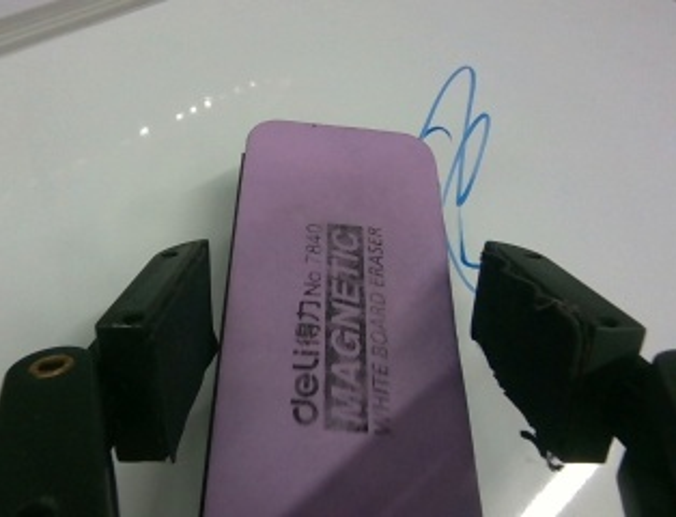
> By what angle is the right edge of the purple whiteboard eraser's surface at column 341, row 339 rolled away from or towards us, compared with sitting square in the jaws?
6° away
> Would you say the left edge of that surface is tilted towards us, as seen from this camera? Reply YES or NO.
YES
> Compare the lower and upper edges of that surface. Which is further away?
upper
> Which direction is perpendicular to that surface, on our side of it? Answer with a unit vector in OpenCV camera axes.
x=0.17, y=-0.48, z=-0.86
